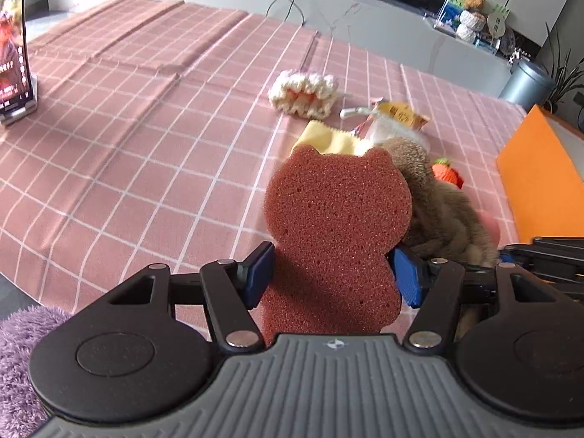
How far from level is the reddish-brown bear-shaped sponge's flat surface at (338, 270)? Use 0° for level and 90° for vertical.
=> 45 degrees
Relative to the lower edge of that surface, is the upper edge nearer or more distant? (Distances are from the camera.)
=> nearer
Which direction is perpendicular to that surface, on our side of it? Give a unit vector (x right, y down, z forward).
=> [-0.20, 0.08, -0.98]
